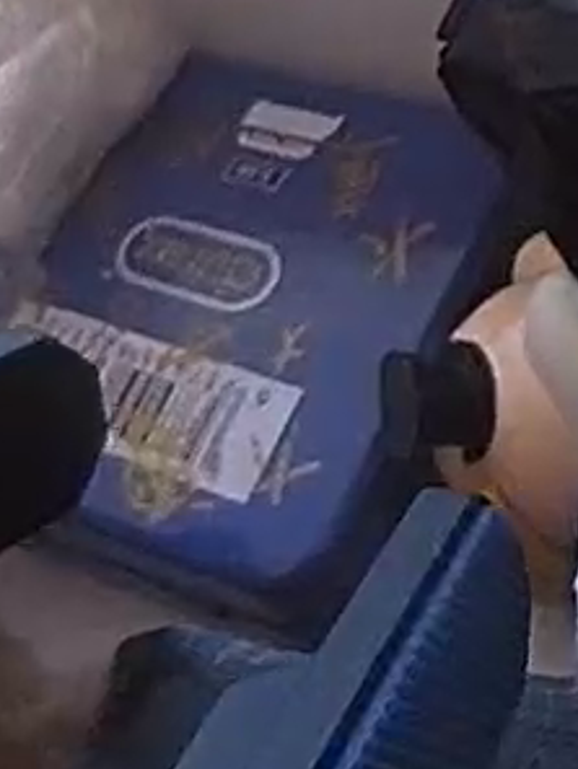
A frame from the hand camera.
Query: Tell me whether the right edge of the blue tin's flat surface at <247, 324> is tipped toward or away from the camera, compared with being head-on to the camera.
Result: toward the camera
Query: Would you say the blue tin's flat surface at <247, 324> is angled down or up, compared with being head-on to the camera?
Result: up
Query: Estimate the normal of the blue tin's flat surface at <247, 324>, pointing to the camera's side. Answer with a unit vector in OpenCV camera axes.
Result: (-0.33, -0.53, -0.78)
